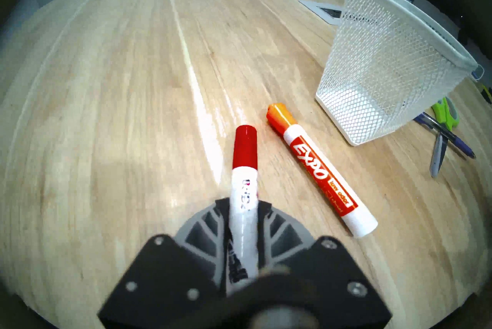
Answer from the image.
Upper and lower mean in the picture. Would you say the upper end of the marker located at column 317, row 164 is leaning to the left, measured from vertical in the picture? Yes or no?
yes
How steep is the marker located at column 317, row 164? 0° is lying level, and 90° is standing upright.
0 deg
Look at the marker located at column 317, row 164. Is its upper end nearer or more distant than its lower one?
more distant
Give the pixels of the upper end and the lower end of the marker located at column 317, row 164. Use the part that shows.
column 269, row 105 and column 368, row 233
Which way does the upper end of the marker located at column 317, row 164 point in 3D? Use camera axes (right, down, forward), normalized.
(-0.48, -0.80, 0.36)
